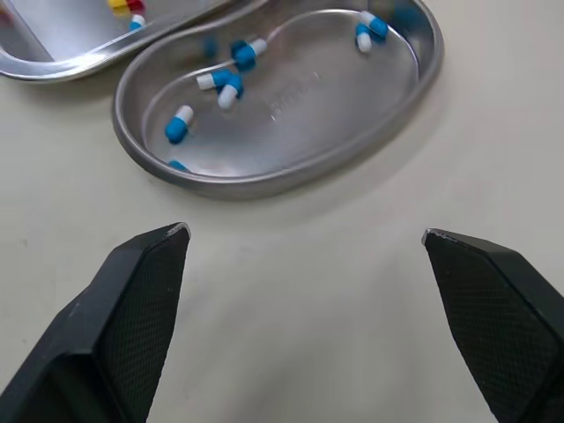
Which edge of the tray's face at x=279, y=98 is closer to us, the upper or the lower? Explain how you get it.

Normal (right, down, forward): x=-0.03, y=-0.46, z=-0.89
Result: the lower edge

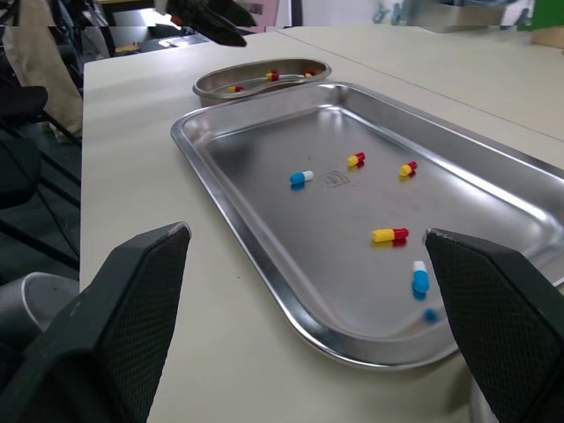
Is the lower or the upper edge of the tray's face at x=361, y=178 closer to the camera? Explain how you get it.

Normal (right, down, forward): x=-0.08, y=-0.79, z=-0.61
Result: the lower edge

